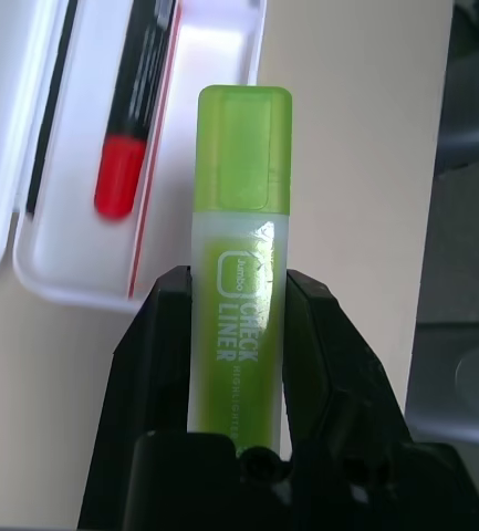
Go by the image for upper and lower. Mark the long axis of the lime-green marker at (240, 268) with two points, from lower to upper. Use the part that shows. (232, 450) and (248, 87)
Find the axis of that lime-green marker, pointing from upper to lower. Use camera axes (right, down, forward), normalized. x=-0.04, y=1.00, z=-0.04
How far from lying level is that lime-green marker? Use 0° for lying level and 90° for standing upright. 5 deg
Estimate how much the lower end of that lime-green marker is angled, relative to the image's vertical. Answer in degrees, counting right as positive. -3
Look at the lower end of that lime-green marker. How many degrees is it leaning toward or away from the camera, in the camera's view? 2 deg toward
